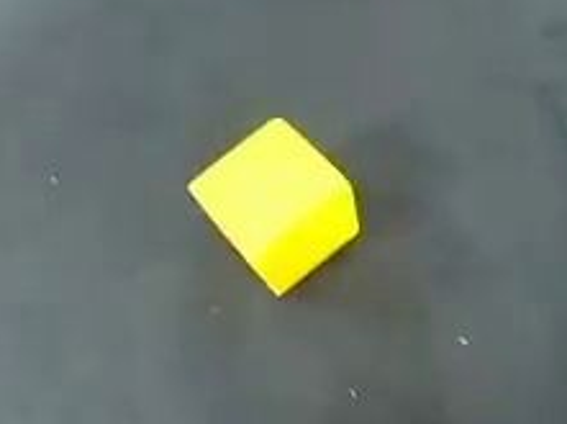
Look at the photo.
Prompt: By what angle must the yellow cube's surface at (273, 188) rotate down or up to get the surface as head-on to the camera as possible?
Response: turn it 26 deg down

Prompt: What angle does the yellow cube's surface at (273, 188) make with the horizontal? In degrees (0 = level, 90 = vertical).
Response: 3 deg

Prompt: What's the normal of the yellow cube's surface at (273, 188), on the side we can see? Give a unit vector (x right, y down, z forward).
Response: [-0.18, -0.39, -0.90]

